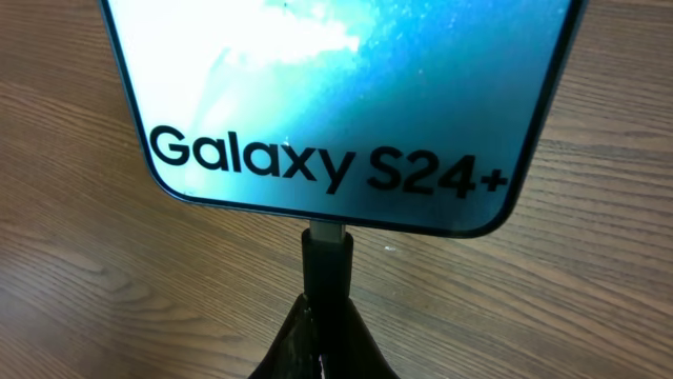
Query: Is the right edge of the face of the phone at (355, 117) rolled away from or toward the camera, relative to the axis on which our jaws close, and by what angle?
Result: 8 deg toward
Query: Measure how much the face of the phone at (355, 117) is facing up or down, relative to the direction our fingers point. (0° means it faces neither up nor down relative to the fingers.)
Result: 4 deg down
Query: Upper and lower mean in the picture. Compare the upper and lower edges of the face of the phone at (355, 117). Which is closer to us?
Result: upper
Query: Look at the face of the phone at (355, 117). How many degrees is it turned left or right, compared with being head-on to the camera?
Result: 5 deg left
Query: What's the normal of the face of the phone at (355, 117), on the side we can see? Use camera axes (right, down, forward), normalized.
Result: (-0.13, 0.48, -0.87)
